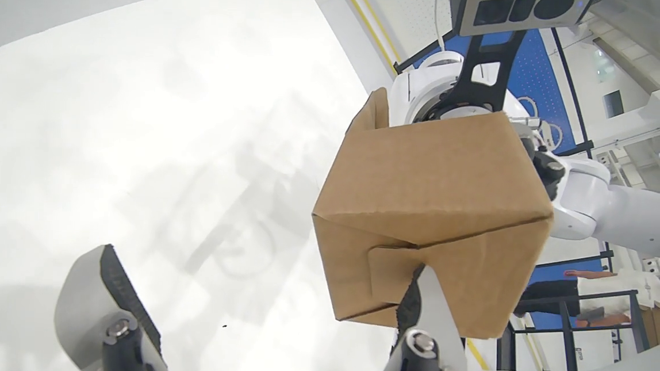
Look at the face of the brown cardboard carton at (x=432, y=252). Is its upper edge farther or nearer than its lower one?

Nearer

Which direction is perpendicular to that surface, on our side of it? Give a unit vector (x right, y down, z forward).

[-0.21, 0.53, -0.82]

